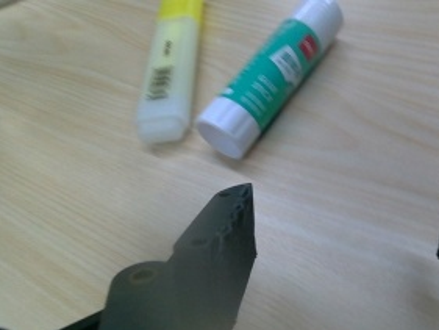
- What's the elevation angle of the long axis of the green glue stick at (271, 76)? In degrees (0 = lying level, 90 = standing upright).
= 1°
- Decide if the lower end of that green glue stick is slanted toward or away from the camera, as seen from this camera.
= toward
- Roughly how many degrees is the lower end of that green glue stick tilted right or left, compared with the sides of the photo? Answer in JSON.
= {"direction": "left", "degrees": 40}
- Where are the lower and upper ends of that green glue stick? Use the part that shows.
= (213, 146) and (334, 2)
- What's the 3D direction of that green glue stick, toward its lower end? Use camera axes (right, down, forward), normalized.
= x=-0.59, y=0.76, z=-0.25
